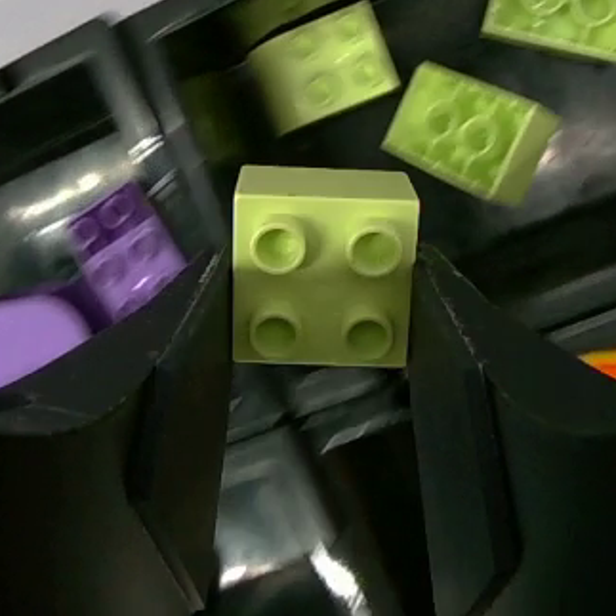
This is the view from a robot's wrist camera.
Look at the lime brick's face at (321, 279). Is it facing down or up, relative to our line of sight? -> Down
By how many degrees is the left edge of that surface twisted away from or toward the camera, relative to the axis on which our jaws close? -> 0 degrees
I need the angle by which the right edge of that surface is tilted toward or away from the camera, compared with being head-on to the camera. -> Toward the camera by 1 degree
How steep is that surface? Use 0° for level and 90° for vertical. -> 12 degrees
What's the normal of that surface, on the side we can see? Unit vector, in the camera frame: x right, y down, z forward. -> x=-0.03, y=0.35, z=-0.94
